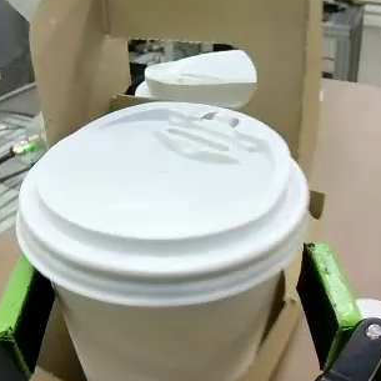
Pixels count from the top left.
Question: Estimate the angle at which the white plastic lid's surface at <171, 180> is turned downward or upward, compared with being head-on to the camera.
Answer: up by 53 degrees

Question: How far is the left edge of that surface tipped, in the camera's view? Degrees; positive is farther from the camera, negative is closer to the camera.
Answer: 3

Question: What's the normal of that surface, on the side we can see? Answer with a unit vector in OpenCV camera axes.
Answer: [-0.01, -0.79, -0.62]

